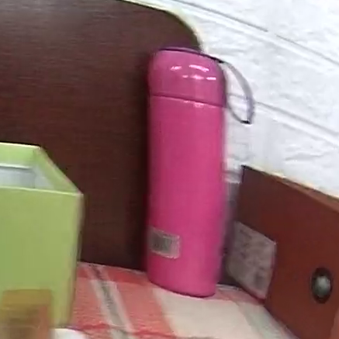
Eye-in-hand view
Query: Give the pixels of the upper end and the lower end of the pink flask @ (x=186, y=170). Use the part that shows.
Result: (x=180, y=48) and (x=180, y=293)
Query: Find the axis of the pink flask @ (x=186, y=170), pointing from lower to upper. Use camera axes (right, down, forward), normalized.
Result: x=0.08, y=-1.00, z=-0.04
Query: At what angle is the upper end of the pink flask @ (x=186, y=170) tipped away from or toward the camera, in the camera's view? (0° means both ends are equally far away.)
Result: toward the camera by 2 degrees
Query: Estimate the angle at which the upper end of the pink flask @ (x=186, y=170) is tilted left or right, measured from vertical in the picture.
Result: 0 degrees
